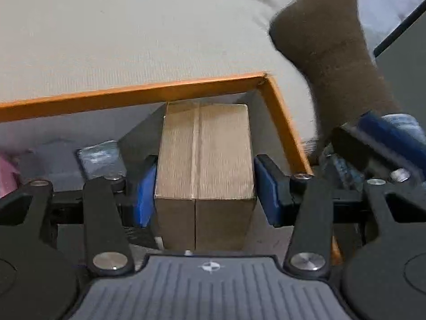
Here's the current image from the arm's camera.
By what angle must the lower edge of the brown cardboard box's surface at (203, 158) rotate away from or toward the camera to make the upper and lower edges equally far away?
Turn it away from the camera by 38 degrees.
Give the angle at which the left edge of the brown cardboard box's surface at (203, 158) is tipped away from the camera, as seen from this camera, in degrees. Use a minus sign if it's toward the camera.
2
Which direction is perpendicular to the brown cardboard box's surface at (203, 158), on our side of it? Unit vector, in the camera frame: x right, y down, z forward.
[0.00, -0.61, -0.79]
